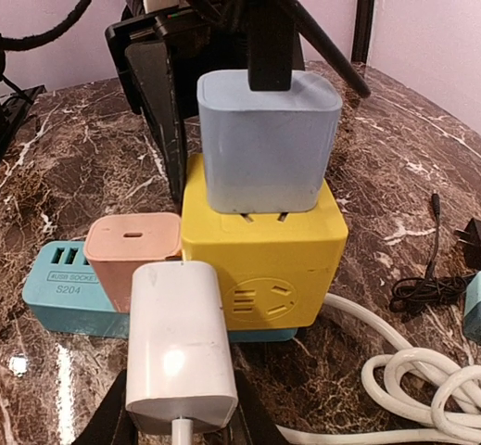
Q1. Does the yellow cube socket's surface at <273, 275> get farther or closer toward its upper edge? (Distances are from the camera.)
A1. closer

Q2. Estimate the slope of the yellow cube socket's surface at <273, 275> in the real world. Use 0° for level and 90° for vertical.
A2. 86 degrees

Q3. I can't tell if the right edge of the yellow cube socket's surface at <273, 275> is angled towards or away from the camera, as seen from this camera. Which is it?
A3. away from the camera

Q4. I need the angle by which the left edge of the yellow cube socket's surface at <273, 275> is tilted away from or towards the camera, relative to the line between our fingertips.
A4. away from the camera by 3 degrees

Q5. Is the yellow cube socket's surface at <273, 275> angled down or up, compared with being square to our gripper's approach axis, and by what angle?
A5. down by 15 degrees

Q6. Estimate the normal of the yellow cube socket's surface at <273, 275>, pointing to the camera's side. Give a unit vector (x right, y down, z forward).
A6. (0.08, 0.64, -0.76)

